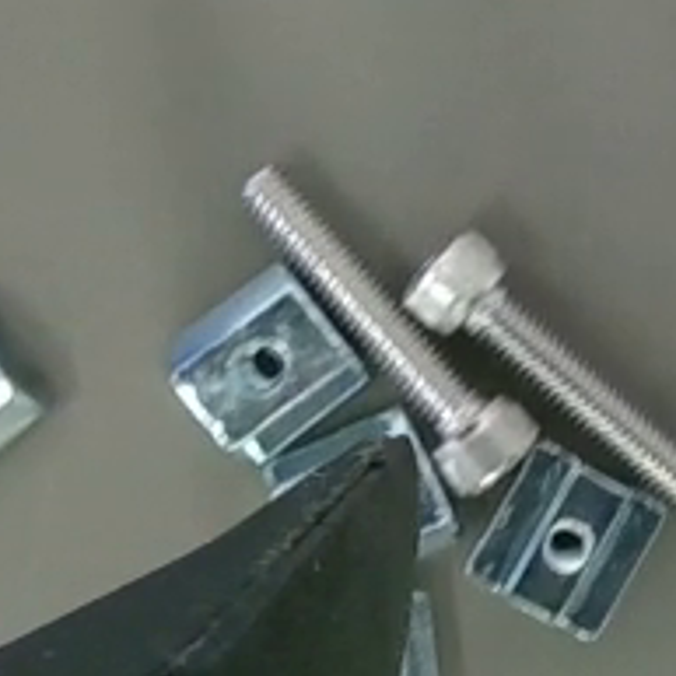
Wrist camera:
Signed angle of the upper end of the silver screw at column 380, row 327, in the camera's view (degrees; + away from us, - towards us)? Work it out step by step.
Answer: Ends: upper column 250, row 178; lower column 506, row 472
Axis, lower to upper (right, down, forward): x=-0.65, y=-0.76, z=0.06
Result: 3
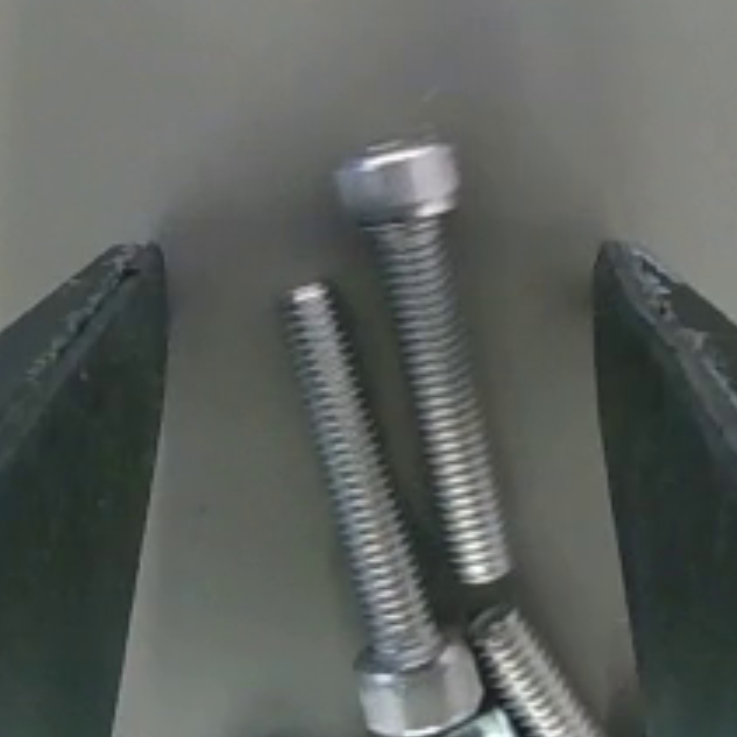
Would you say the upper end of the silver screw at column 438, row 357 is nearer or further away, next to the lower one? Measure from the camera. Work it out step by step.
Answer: Ends: upper column 391, row 142; lower column 488, row 584
Axis, lower to upper (right, down, forward): x=-0.21, y=-0.96, z=-0.20
Result: nearer
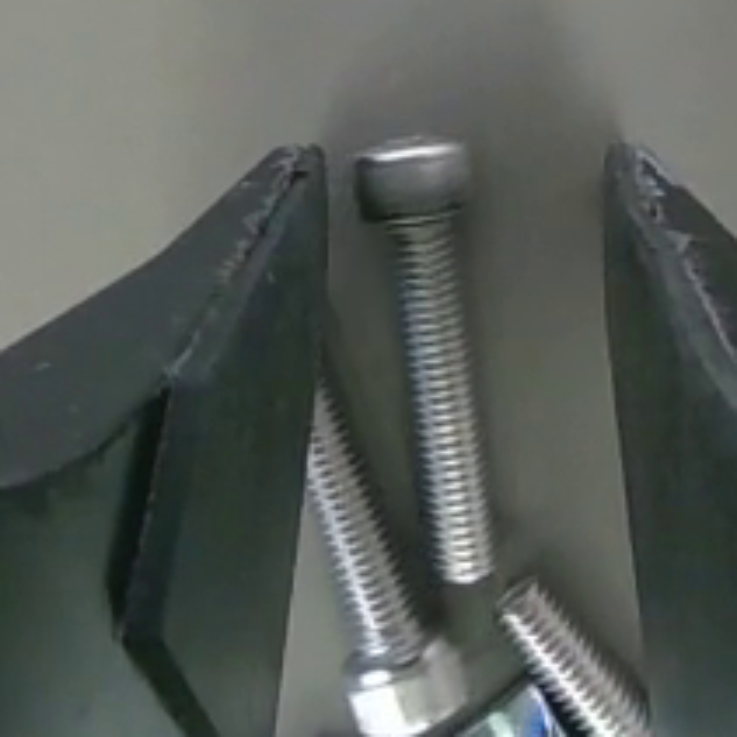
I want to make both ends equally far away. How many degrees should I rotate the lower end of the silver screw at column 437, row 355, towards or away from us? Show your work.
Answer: Ends: lower column 468, row 586; upper column 408, row 140
Axis, upper to lower (right, down, forward): x=0.14, y=0.97, z=0.20
Result: turn it towards us by 12°
